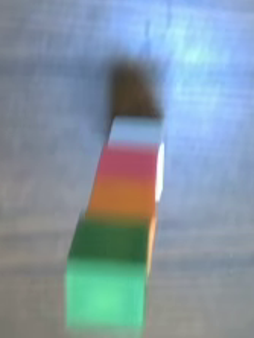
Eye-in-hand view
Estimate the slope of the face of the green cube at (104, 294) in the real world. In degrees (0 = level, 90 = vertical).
1 degree
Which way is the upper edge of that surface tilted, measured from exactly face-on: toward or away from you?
toward
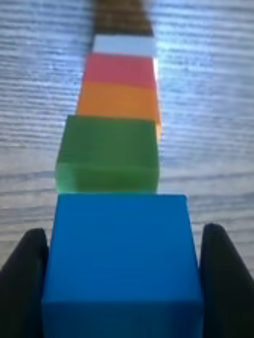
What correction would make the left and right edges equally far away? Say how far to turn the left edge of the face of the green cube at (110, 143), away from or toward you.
turn it away from me by 4 degrees
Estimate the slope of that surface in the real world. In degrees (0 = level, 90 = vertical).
80 degrees
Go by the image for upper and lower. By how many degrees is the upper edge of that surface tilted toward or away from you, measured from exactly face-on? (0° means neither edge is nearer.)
away by 50 degrees
